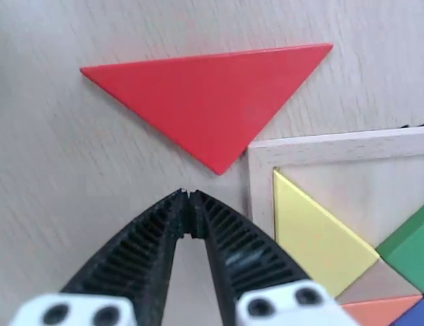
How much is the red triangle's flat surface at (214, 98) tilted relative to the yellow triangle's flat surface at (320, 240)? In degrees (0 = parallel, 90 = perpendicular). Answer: 2 degrees.
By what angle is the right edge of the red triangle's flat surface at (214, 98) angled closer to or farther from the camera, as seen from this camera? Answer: Farther from the camera by 3 degrees.
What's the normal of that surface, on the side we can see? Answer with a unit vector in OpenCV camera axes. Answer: (0.05, 0.29, -0.96)
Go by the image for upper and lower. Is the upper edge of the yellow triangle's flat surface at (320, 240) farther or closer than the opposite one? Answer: Closer.
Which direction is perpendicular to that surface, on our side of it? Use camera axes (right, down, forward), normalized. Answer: (0.04, 0.32, -0.95)
